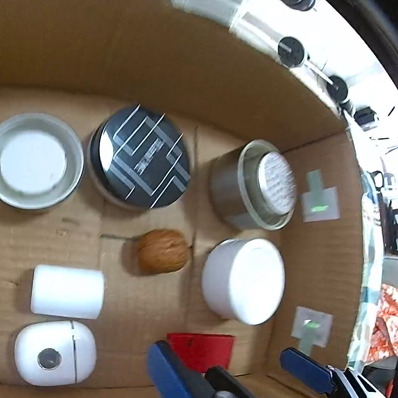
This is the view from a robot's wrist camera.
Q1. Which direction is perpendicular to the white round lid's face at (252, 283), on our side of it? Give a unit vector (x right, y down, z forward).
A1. x=0.54, y=-0.21, z=-0.81

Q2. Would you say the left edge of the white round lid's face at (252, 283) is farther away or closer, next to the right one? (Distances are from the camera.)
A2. closer

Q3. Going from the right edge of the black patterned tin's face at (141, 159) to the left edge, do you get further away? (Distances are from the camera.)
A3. no

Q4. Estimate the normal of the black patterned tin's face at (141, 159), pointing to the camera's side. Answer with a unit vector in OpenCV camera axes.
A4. x=0.66, y=-0.06, z=-0.75

